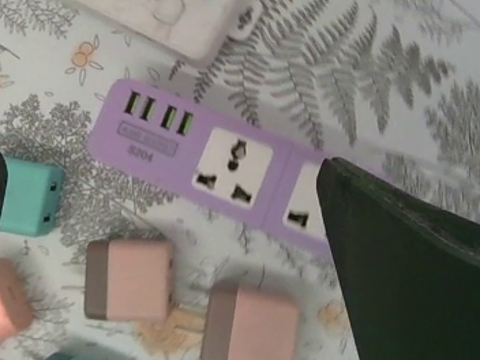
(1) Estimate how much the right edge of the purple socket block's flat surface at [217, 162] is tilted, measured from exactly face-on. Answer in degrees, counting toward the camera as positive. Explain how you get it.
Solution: Normal (right, down, forward): x=-0.04, y=-0.03, z=-1.00
Result: 5
